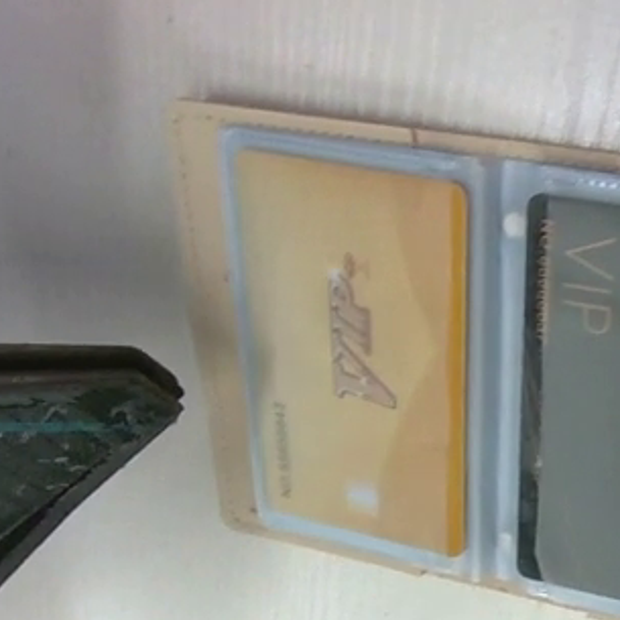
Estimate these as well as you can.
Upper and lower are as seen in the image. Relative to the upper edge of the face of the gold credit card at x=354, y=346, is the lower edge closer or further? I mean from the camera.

further

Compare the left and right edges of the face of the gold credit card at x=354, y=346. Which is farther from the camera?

left

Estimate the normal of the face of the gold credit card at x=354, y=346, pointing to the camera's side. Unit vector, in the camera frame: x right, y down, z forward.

x=-0.63, y=0.22, z=-0.74

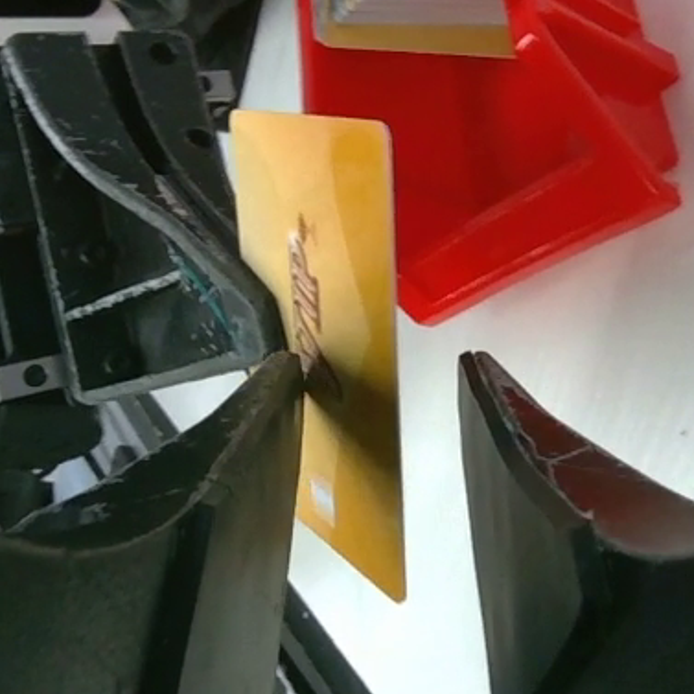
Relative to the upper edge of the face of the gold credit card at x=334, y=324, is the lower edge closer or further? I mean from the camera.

further

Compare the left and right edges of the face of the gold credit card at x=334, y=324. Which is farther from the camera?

left

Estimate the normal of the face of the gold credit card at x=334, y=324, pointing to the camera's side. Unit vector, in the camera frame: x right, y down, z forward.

x=-0.83, y=0.22, z=-0.50

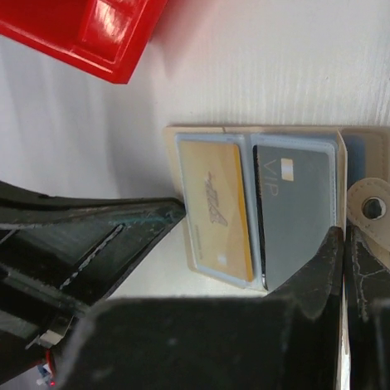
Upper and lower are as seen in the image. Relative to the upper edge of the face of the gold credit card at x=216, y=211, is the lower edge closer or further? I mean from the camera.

further

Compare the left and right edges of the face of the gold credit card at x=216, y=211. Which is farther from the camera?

left

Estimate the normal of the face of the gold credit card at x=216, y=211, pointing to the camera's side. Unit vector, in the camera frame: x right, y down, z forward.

x=-0.82, y=0.21, z=-0.53

